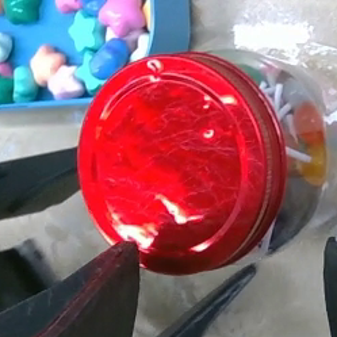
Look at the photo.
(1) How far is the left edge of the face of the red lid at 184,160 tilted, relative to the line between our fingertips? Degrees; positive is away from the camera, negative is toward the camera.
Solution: 24
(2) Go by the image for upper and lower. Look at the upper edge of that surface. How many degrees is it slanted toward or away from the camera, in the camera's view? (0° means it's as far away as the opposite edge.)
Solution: Toward the camera by 7°
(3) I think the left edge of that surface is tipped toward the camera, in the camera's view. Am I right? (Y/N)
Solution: N
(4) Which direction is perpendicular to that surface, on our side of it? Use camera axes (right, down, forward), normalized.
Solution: x=-0.52, y=0.12, z=-0.85
